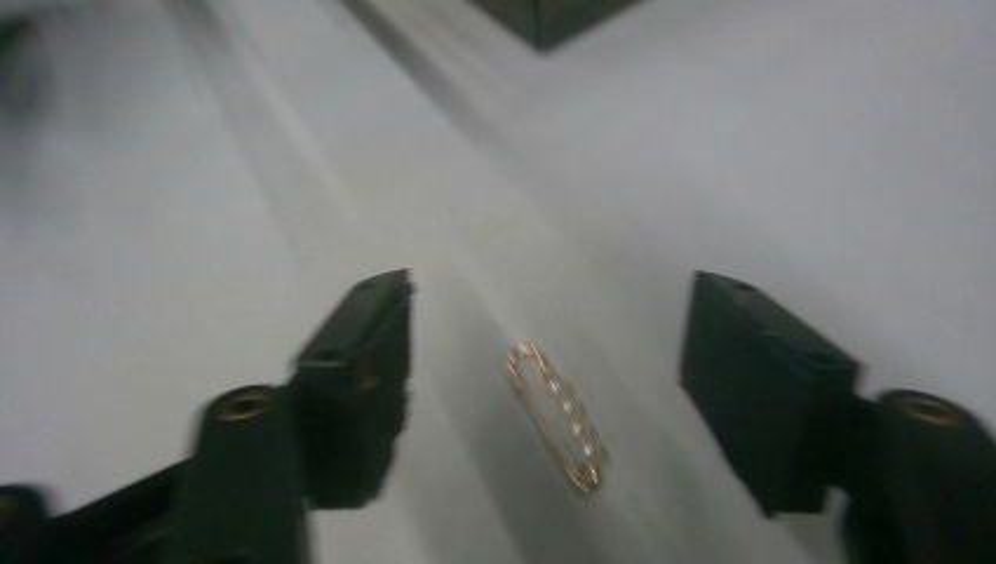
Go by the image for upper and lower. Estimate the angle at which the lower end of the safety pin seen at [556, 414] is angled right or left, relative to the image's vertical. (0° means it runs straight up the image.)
Right by 32 degrees
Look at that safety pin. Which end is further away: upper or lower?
The upper end
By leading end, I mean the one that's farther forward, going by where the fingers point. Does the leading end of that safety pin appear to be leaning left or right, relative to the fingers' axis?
Left
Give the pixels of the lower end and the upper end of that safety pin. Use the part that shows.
[602, 486] and [515, 346]
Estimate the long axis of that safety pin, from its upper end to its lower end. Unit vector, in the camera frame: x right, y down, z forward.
(0.47, 0.72, -0.50)
